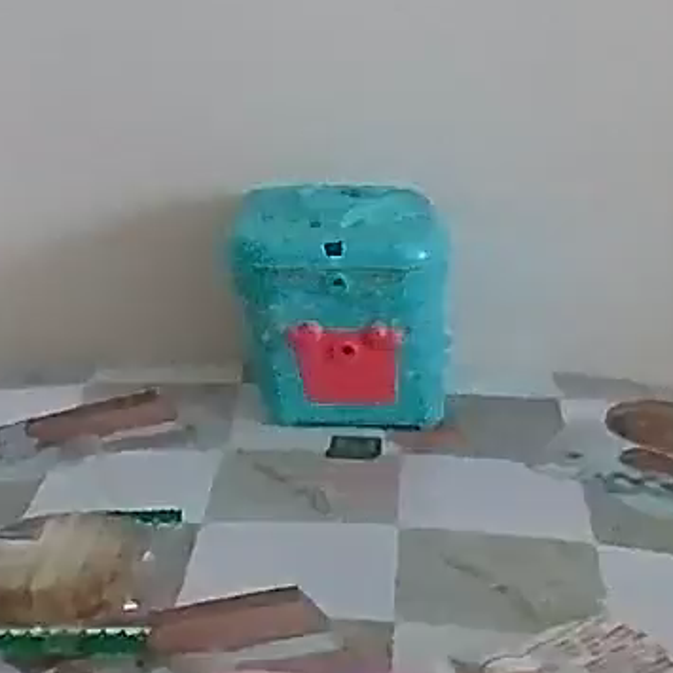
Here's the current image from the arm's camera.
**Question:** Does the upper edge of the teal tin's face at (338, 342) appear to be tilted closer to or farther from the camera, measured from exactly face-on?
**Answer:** Closer to the camera

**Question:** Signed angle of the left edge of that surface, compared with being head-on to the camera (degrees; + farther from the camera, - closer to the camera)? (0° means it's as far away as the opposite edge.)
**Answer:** 1

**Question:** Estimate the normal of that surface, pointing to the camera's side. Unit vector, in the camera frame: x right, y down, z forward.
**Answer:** x=-0.02, y=0.49, z=-0.87

